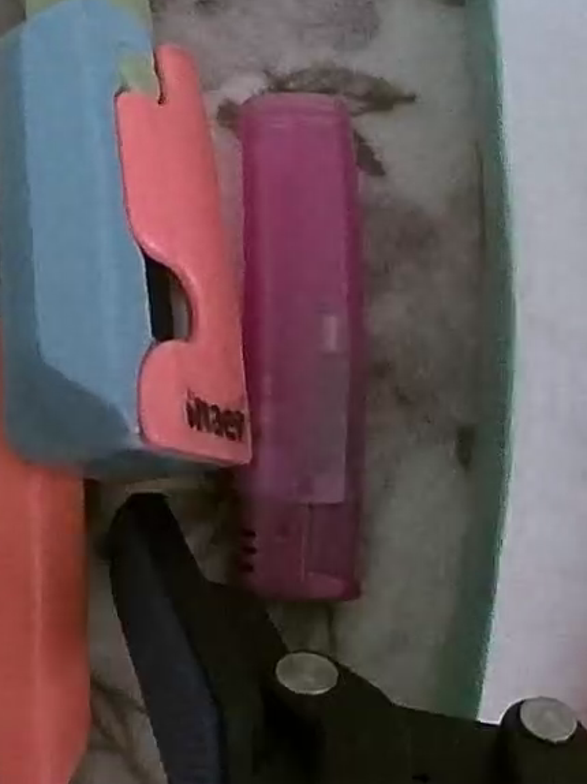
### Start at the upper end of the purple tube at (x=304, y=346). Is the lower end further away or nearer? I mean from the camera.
Nearer.

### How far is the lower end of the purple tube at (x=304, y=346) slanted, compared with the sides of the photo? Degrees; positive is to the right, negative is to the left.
2

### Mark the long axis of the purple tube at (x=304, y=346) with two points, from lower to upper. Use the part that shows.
(x=301, y=600) and (x=286, y=93)

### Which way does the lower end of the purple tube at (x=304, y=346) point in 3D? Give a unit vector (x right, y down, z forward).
(0.02, 0.98, -0.21)

